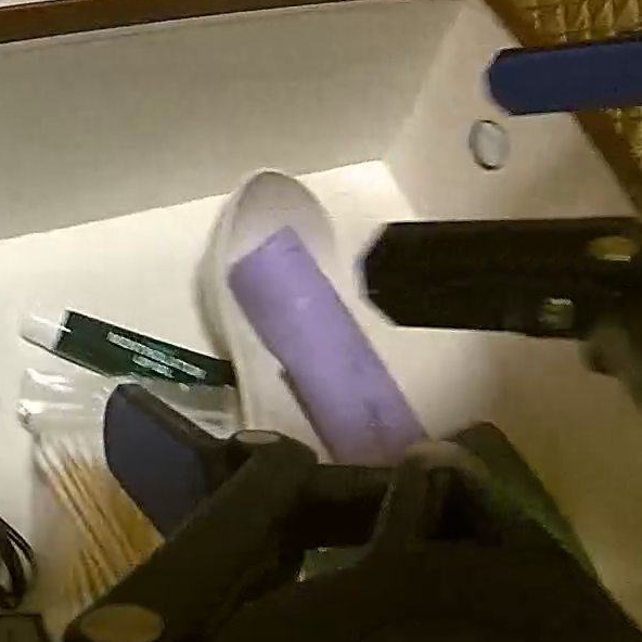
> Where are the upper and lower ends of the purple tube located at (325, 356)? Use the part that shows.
(253, 247) and (391, 466)
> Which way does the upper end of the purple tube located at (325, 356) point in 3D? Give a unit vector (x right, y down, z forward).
x=-0.56, y=-0.82, z=-0.12
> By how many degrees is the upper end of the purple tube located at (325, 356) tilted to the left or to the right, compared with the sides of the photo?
To the left by 32 degrees.
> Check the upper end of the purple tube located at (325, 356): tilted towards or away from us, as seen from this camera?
Towards us.
